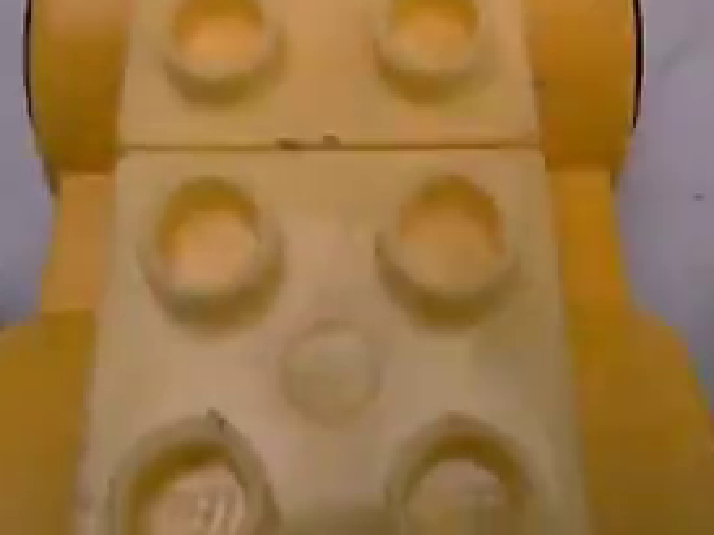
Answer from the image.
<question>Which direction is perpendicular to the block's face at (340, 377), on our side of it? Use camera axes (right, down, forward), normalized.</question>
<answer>x=-0.01, y=-0.44, z=-0.90</answer>
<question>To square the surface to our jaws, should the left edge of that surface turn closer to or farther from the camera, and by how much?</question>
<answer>0°</answer>
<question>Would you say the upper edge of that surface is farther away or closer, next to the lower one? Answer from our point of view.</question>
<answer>farther away</answer>
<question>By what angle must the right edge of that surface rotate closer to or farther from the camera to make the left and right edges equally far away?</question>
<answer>turn it 1° farther from the camera</answer>
